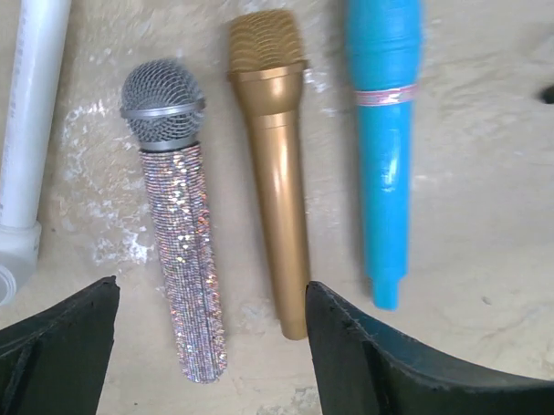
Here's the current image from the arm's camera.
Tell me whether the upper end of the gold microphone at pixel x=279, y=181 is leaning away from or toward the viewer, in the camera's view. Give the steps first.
Ends: upper x=261, y=11; lower x=295, y=340
Axis, lower to upper (right, down, forward): (-0.10, -0.89, -0.44)
Result: toward the viewer
